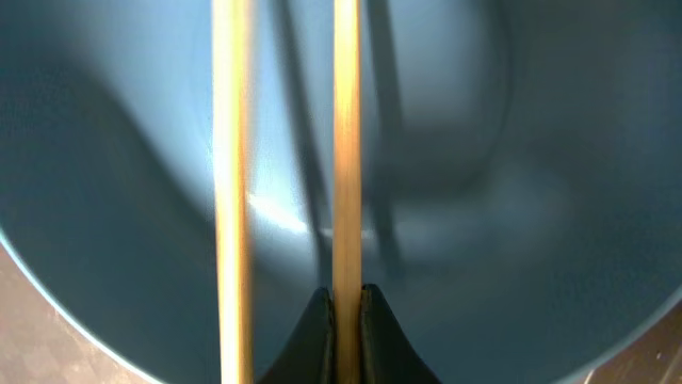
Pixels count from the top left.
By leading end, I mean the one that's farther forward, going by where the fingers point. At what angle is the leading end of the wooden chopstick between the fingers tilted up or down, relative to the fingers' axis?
58° up.
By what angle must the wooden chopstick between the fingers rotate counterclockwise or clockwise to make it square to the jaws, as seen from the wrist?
Turn it 1° clockwise.
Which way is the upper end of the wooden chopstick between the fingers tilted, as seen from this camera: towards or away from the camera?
Away from the camera.
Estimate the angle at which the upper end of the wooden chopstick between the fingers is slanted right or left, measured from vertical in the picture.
0°.
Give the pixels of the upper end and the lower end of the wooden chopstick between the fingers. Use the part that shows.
(x=347, y=0) and (x=349, y=383)
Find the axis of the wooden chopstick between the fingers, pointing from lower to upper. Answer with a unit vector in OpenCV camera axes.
x=0.00, y=-0.99, z=0.13
